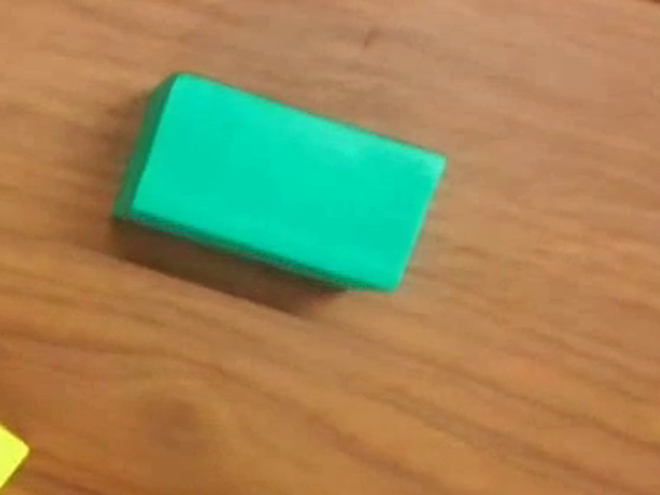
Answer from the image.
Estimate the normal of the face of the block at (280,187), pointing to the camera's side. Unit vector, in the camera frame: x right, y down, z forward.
(0.23, 0.00, -0.97)

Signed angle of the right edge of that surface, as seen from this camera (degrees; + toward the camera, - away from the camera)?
-11

